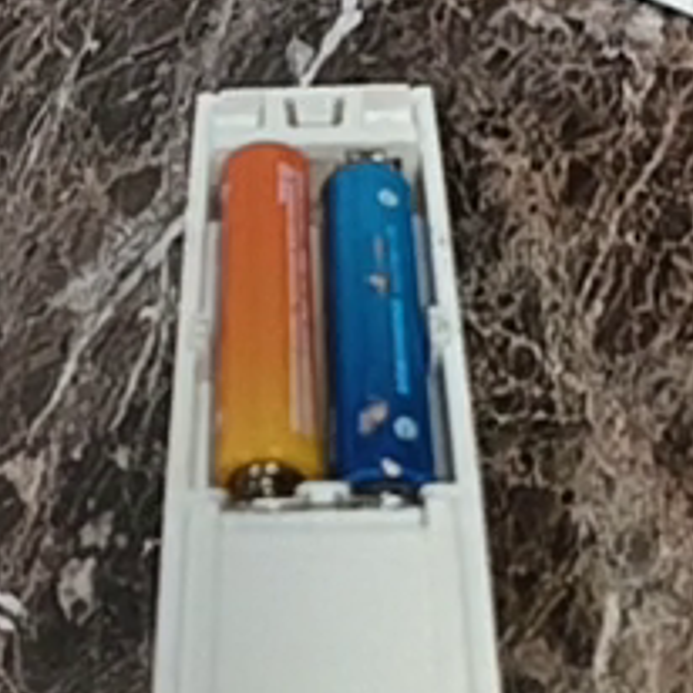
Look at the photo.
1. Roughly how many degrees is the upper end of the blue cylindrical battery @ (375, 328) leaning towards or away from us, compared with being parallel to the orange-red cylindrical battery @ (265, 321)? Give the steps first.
Ends: upper (362, 162); lower (388, 493)
Axis, lower to upper (right, down, forward): x=-0.04, y=-0.78, z=0.62
Other ends: upper (261, 146); lower (270, 496)
Other axis, lower to upper: x=-0.06, y=-0.79, z=0.62
Result: 0°
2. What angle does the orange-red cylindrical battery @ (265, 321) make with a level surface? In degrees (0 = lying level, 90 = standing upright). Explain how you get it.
Ends: upper (261, 146); lower (270, 496)
Axis, lower to upper (right, down, forward): x=-0.06, y=-0.79, z=0.62
Up: x=-0.32, y=-0.36, z=-0.88
Result: 14°
